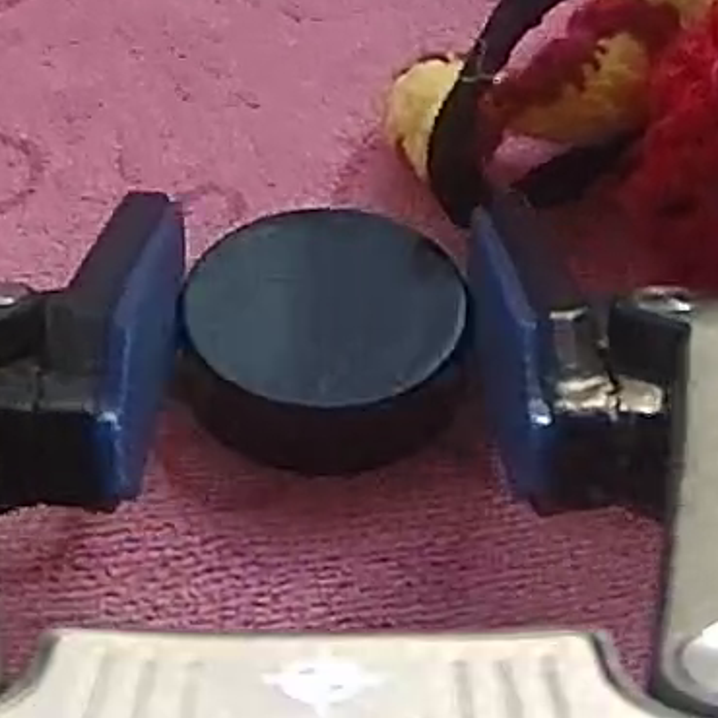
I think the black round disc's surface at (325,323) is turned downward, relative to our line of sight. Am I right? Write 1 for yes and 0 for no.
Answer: 0
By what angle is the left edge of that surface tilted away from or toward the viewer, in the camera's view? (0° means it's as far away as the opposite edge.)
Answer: 2° toward
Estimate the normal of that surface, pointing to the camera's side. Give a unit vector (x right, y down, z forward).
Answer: [0.05, -0.53, -0.85]
